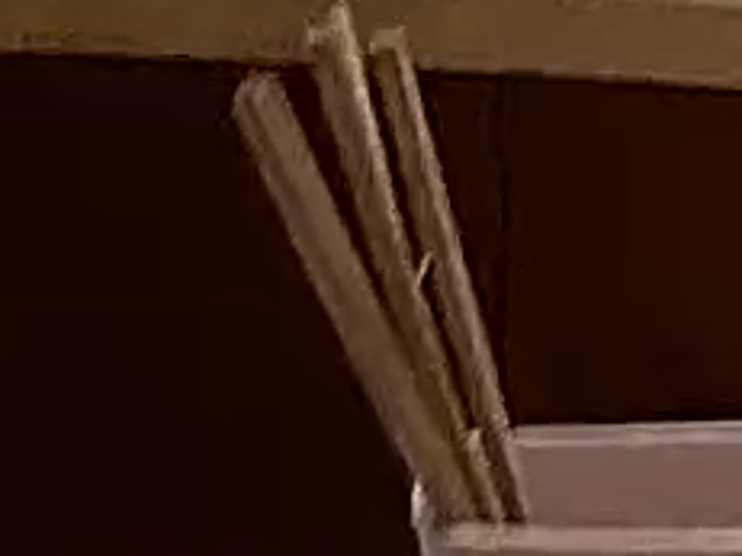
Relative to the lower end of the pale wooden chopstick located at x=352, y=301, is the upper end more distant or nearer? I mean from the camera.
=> Nearer.
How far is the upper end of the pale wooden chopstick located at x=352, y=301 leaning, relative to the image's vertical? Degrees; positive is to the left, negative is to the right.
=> 26
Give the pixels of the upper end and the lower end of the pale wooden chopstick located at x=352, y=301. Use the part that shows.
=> x=242, y=76 and x=465, y=525
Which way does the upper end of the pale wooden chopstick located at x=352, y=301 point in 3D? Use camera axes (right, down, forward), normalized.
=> [-0.40, -0.81, -0.44]
